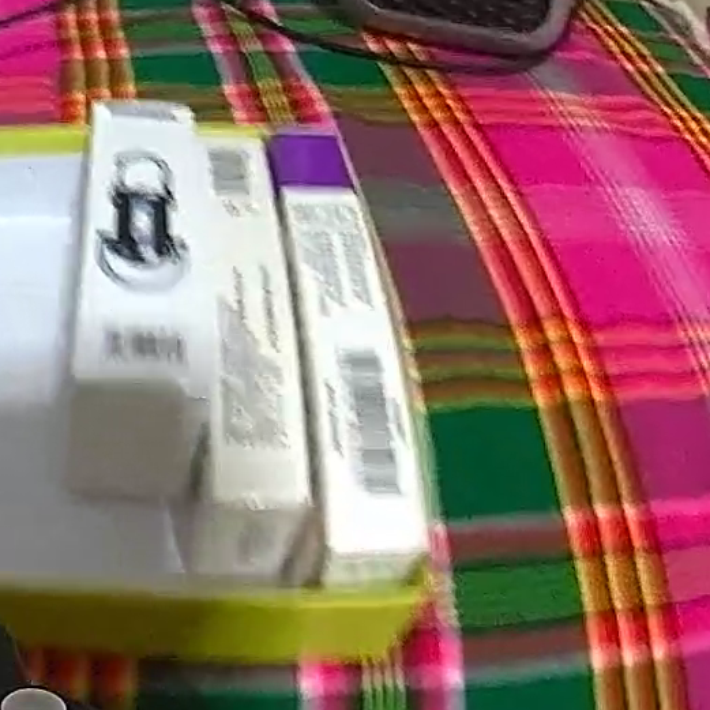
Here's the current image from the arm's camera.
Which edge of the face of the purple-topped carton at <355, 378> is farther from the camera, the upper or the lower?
the upper edge

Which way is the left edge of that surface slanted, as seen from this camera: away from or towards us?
towards us

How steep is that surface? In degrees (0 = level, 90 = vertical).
1 degree

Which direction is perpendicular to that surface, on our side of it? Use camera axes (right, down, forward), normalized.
x=0.19, y=-0.66, z=-0.72

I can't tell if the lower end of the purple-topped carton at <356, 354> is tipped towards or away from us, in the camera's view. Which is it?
towards us

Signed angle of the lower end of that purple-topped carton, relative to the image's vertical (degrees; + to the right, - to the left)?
10

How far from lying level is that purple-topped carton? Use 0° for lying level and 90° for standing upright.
0 degrees

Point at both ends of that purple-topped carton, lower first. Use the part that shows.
<383, 584> and <303, 127>

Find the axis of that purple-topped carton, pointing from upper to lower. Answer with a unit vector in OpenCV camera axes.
x=0.15, y=0.75, z=-0.65

